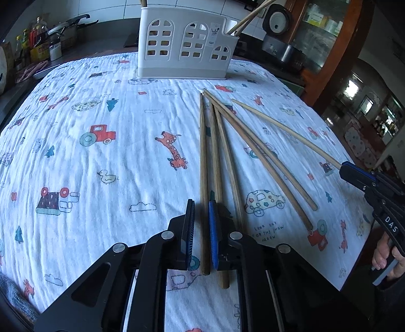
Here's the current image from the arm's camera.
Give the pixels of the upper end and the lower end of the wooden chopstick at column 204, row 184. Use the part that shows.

column 201, row 93 and column 206, row 275

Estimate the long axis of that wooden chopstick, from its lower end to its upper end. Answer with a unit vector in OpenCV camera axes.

x=-0.02, y=-0.81, z=0.58

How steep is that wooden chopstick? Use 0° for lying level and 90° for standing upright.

1 deg.

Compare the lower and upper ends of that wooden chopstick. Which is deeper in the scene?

Upper.

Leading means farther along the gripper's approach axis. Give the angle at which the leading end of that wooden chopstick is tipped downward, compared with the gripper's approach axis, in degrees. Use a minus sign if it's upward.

-39

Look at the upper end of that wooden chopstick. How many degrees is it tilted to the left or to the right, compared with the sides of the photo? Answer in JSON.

{"direction": "left", "degrees": 1}

